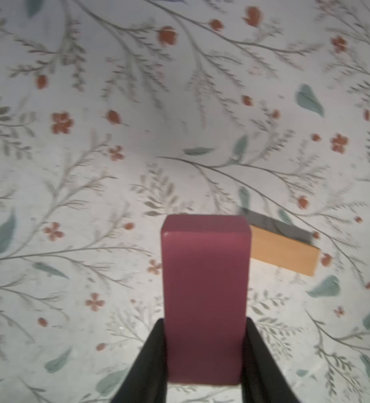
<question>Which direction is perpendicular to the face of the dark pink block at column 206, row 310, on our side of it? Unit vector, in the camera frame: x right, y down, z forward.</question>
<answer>[-0.10, 0.24, -0.97]</answer>
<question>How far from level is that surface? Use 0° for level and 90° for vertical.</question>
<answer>13°</answer>
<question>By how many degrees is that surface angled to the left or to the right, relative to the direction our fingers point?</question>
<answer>1° left</answer>
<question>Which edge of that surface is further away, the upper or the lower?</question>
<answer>lower</answer>
